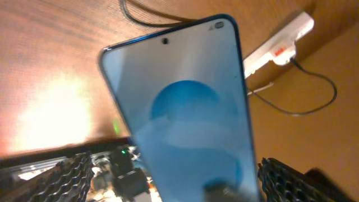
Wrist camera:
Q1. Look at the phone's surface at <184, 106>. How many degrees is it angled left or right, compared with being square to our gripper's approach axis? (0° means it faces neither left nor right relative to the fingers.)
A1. right by 4 degrees

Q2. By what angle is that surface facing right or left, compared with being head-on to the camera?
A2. right by 5 degrees

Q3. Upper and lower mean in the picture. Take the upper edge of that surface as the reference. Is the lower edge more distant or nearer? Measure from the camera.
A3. more distant

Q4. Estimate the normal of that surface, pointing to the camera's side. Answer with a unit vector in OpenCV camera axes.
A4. [0.06, 0.37, -0.93]

